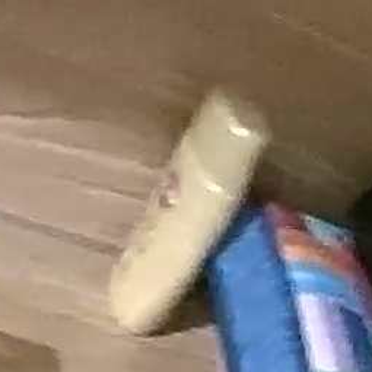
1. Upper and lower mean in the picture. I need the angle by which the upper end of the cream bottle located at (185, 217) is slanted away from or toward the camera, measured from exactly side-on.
29 deg toward.
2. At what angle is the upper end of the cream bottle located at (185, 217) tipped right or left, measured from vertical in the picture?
27 deg right.
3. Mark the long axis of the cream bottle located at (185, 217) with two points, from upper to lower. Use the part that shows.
(240, 98) and (123, 333)
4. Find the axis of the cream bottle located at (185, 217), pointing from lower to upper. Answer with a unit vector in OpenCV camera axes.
(0.41, -0.79, -0.45)
